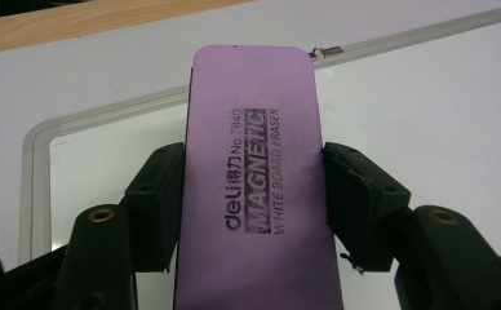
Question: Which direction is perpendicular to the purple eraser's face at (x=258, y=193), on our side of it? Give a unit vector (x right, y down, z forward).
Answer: [0.10, -0.38, -0.92]

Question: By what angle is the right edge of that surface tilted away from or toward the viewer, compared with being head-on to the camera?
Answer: 7 degrees away.

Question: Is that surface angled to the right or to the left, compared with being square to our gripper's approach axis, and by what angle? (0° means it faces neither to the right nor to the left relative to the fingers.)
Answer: 1 degree right.

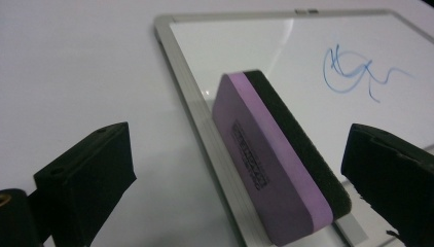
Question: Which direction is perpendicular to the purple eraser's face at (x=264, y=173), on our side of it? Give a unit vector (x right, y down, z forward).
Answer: [-0.89, 0.16, -0.43]

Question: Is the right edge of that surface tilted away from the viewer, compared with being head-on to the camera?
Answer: No.

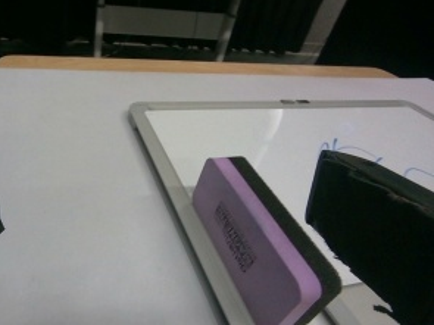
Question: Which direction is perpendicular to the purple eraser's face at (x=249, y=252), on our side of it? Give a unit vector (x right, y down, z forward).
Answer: [-0.82, 0.01, -0.57]

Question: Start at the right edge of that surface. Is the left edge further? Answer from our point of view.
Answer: Yes.

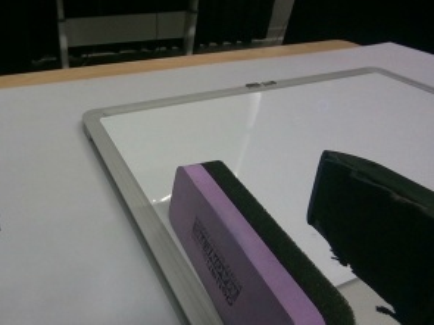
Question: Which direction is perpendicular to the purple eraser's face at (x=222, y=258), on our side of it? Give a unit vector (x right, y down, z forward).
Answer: [-0.83, 0.12, -0.55]

